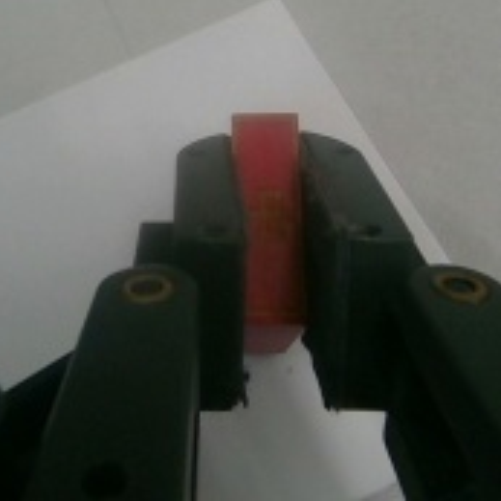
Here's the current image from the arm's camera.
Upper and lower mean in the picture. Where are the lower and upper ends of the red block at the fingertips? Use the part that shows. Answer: (282, 351) and (264, 113)
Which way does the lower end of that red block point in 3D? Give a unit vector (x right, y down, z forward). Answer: (0.05, 0.93, -0.37)
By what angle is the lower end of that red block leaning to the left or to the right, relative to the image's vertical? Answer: 4 deg right
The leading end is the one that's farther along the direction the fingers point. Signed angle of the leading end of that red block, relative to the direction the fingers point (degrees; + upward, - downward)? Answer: 41
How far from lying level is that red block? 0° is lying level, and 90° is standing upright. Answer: 8 deg
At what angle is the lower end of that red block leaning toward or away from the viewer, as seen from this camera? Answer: 24 deg toward
